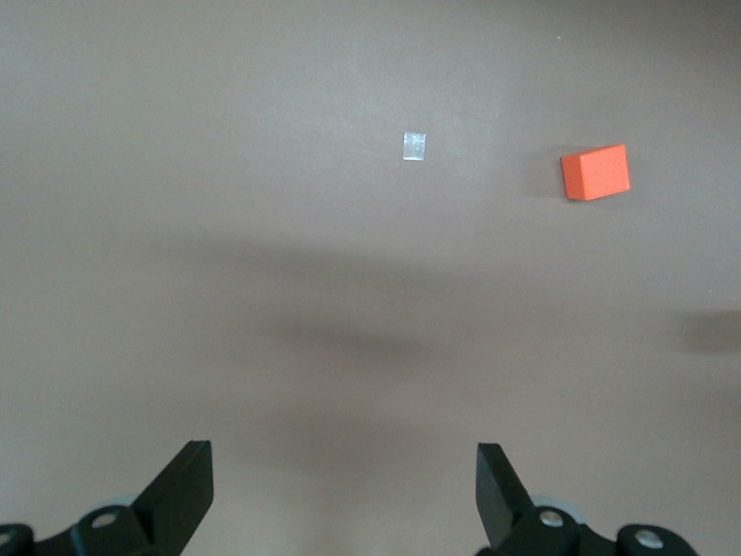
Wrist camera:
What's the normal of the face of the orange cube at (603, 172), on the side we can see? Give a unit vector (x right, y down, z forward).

(0.01, 0.20, -0.98)

